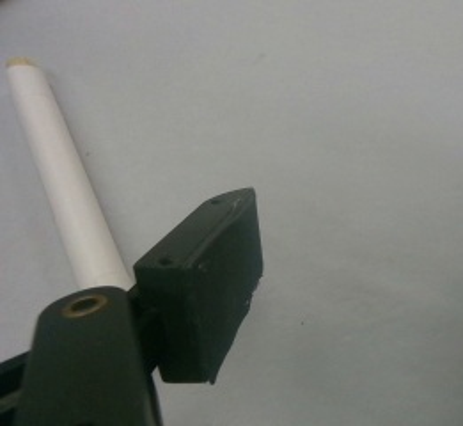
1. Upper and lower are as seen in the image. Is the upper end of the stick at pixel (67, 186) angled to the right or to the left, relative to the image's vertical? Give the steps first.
Ends: upper (17, 59); lower (109, 295)
Result: To the left
